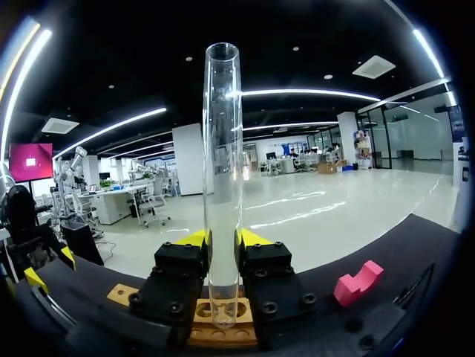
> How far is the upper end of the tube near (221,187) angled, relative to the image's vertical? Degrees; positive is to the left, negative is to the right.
1
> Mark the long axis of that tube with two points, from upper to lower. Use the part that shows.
(221,43) and (225,329)
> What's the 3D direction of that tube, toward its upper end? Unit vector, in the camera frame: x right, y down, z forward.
(-0.01, -1.00, -0.04)
